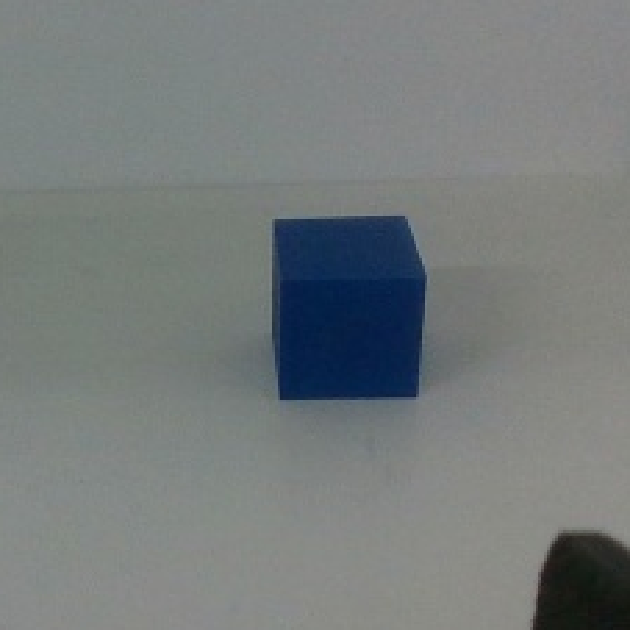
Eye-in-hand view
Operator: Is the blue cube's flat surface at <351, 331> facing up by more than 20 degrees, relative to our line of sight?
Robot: no
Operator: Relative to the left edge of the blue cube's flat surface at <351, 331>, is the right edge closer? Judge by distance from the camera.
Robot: no
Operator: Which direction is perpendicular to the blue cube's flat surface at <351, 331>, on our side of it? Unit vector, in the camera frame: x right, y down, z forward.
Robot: [0.11, 0.55, -0.83]
